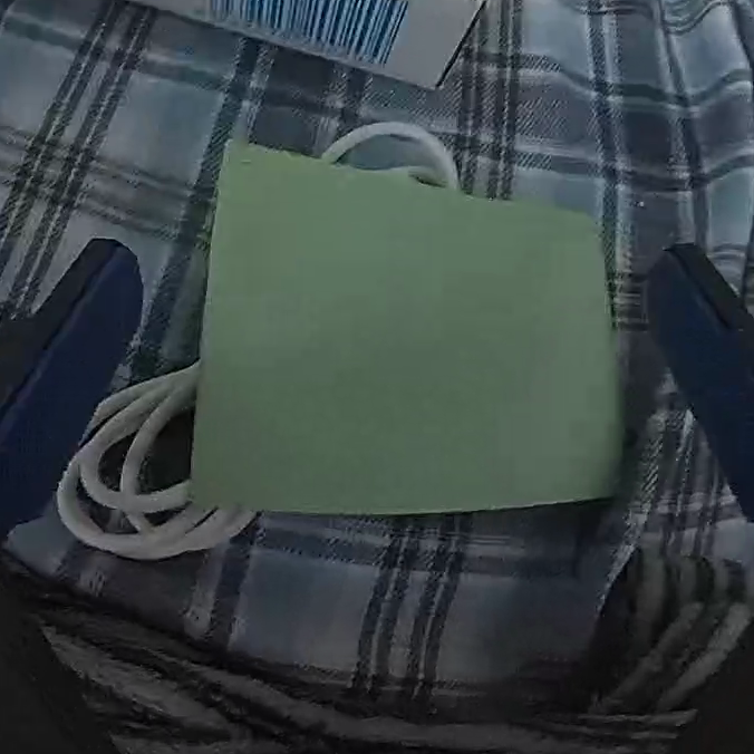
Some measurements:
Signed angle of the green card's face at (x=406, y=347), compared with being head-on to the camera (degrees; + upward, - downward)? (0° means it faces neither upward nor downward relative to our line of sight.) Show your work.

Normal (right, down, forward): x=0.41, y=-0.10, z=-0.90
Result: 9

